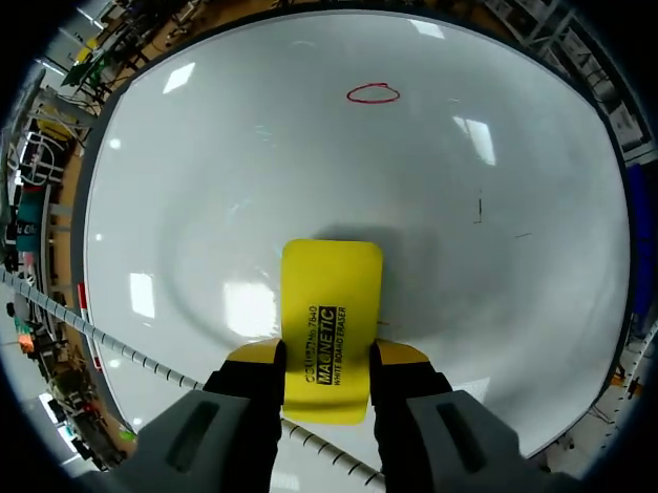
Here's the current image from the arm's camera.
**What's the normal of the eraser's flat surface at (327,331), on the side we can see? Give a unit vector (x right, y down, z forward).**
x=-0.02, y=-0.09, z=-1.00

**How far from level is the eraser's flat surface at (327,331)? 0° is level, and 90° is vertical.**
5°

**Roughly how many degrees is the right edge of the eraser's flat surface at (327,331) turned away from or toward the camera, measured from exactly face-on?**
2° toward

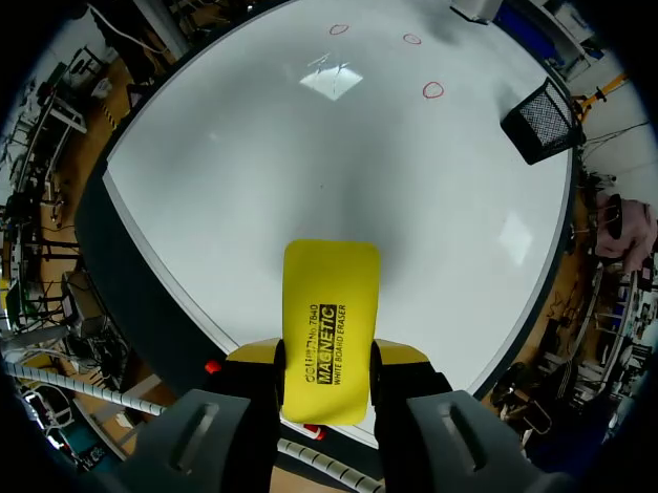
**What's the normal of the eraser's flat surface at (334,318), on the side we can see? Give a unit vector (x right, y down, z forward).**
x=0.02, y=-0.19, z=-0.98

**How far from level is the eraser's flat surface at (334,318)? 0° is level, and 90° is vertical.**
9°

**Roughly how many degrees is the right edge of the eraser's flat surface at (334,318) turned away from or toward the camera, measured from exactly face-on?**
3° away

